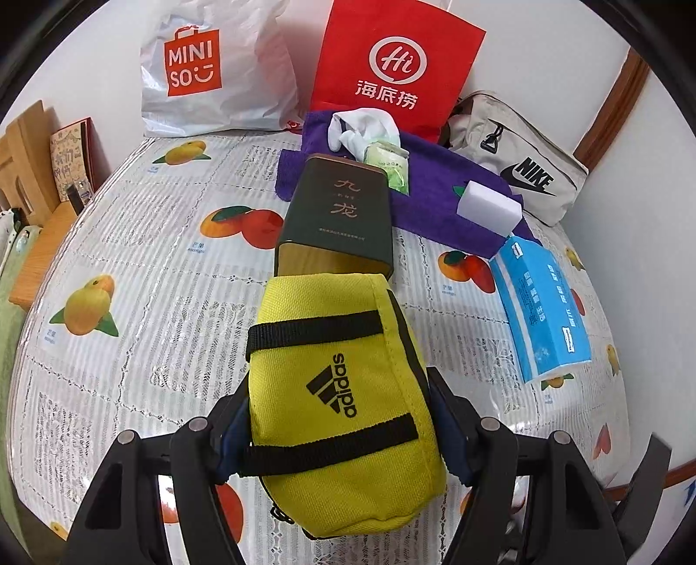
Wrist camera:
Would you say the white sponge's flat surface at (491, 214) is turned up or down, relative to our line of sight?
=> Down
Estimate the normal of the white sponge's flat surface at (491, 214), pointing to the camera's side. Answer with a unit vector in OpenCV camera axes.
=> [-0.34, 0.76, -0.55]
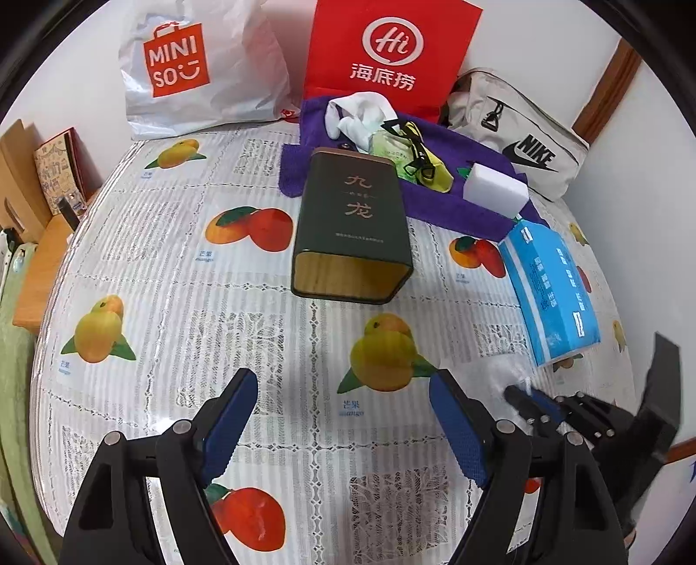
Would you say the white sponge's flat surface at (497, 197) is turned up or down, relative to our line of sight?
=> Down
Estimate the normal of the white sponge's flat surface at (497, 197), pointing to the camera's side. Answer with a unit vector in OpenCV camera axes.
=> [-0.28, 0.84, -0.46]
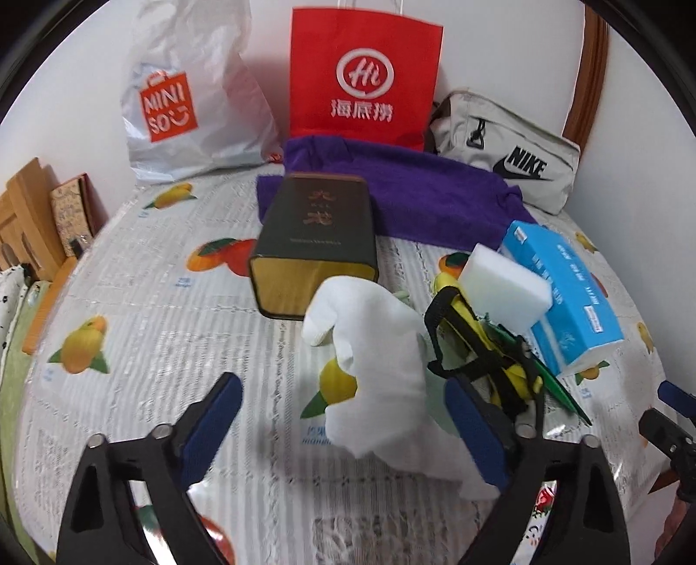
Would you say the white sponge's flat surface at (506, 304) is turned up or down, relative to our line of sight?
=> Down
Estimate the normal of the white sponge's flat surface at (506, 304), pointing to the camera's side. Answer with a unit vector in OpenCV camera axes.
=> [-0.28, 0.66, -0.70]
